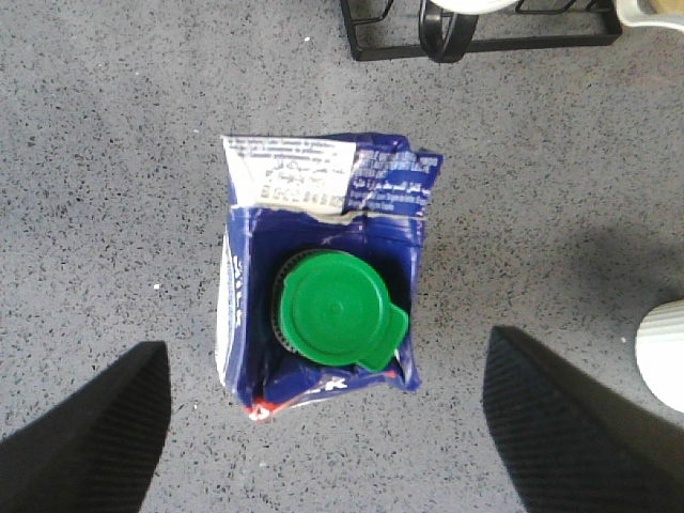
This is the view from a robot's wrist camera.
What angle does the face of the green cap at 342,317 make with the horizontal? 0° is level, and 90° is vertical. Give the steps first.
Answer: Normal (right, down, forward): [0.00, -0.20, -0.98]
Up: [0.18, -0.21, -0.96]
Result: 10°
